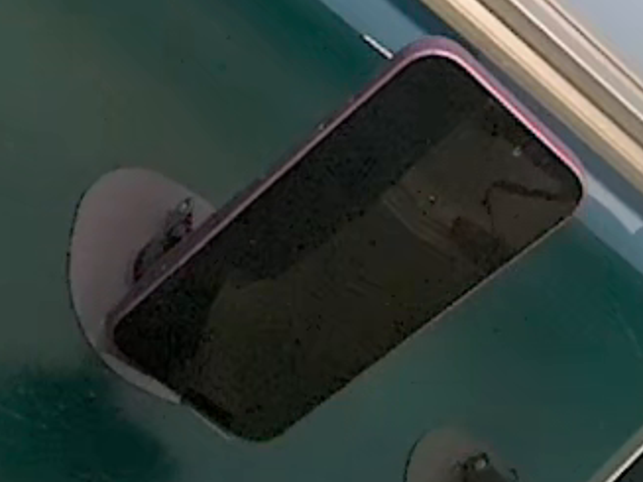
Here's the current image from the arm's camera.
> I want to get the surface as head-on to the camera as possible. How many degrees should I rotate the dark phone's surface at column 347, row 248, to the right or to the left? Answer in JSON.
{"turn": "right", "degrees": 2}
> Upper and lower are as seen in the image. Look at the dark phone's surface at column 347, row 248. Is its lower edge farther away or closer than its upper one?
Farther away
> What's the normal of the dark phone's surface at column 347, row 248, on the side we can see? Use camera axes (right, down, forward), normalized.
[-0.04, 0.62, -0.78]
